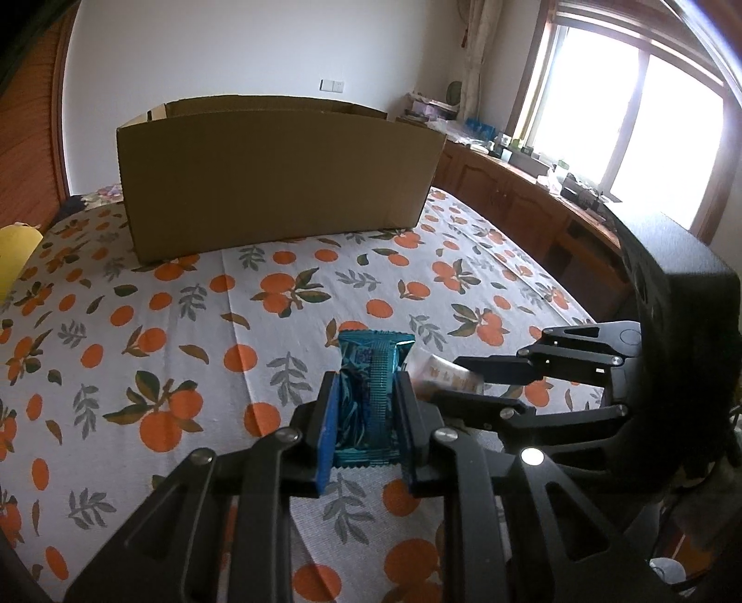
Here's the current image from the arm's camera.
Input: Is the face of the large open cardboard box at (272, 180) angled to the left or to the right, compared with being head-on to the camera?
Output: Right.
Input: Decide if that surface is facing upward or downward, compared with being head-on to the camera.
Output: Down.
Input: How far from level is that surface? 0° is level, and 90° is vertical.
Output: 87 degrees.
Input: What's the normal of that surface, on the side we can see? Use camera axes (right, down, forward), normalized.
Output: x=0.48, y=0.70, z=-0.53
